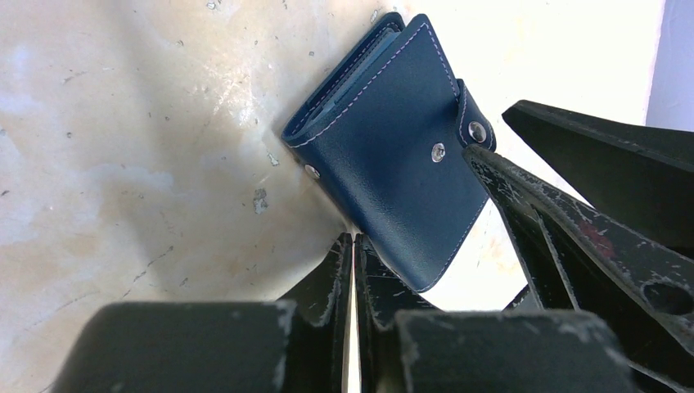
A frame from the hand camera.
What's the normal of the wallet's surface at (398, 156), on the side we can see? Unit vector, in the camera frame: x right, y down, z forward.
[0.59, 0.23, -0.78]
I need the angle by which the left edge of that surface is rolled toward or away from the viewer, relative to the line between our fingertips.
toward by 37 deg
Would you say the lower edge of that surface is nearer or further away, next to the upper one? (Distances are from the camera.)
further away
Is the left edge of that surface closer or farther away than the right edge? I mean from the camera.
closer
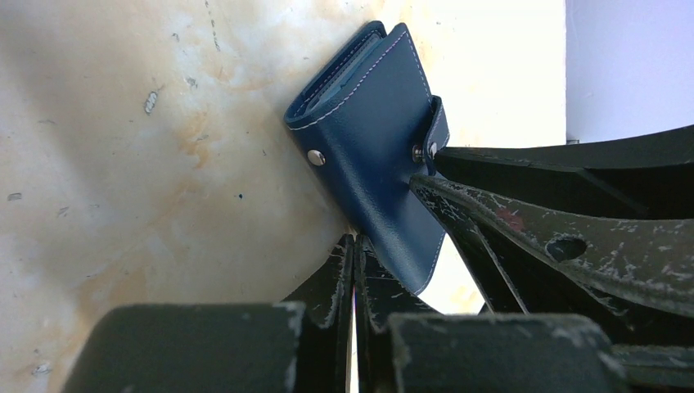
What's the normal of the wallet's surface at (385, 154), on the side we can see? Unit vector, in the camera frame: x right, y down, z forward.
[0.75, 0.07, -0.66]
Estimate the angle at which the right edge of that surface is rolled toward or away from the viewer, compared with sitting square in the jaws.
away by 49 deg
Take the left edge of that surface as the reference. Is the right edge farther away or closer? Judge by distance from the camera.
farther away
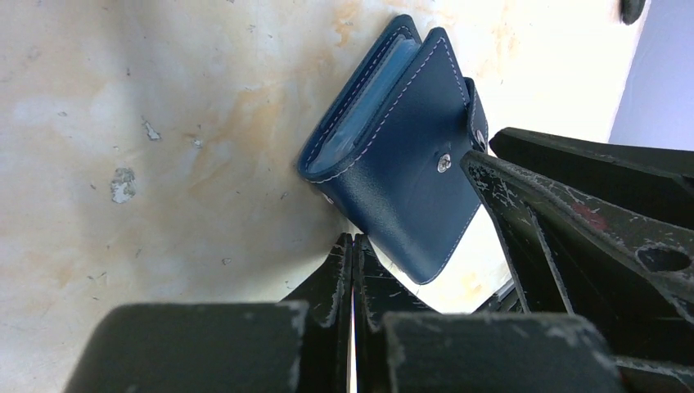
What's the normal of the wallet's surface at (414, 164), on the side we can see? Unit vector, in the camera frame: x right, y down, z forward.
[0.66, 0.30, -0.69]
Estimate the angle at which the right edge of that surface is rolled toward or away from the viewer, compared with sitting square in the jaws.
away by 42 deg
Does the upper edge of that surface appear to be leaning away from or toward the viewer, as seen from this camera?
toward
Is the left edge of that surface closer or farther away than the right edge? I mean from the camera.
closer
